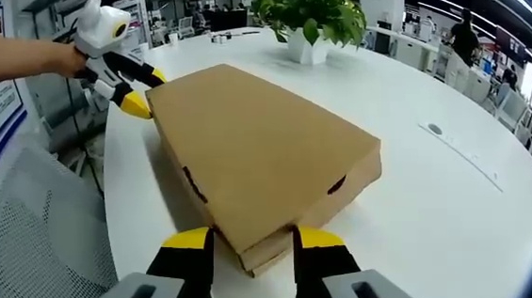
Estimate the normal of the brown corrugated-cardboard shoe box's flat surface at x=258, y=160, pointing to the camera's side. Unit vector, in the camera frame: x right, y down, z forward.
(-0.03, -0.74, -0.67)
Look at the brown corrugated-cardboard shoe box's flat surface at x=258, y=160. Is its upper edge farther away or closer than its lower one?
farther away
